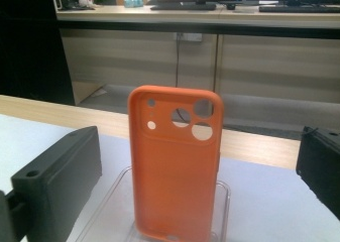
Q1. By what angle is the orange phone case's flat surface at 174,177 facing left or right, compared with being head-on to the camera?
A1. 17° left

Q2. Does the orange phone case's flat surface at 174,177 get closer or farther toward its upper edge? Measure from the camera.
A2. closer

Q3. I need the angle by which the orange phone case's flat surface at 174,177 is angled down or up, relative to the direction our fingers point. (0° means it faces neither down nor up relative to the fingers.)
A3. 2° down

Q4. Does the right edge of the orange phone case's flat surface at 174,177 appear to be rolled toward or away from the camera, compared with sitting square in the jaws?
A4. toward the camera

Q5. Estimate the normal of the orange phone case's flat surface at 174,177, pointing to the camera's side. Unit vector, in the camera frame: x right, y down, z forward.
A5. [-0.26, 0.33, -0.91]

